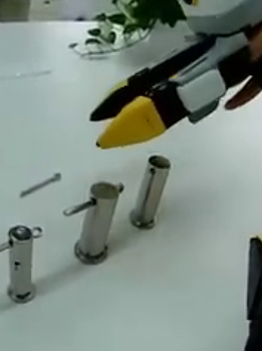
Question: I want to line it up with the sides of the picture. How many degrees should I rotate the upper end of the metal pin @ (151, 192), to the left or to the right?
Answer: Turn it 18° left

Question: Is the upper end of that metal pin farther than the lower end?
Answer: Nope

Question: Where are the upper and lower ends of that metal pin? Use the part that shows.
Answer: (161, 156) and (139, 228)

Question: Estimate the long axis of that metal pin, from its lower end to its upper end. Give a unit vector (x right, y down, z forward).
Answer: x=0.20, y=-0.81, z=-0.54

